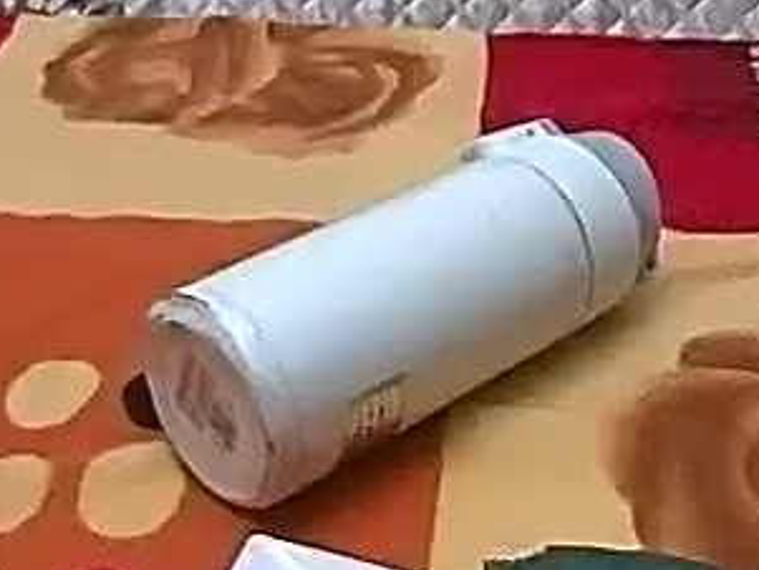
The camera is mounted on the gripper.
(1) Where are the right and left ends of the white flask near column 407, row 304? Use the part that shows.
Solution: column 646, row 163 and column 170, row 446
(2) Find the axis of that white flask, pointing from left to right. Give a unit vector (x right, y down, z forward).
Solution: x=0.72, y=-0.41, z=0.56
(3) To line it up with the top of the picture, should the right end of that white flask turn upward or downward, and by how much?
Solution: Turn it 31 deg down.
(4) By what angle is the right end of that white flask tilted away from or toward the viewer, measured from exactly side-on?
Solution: 36 deg away.
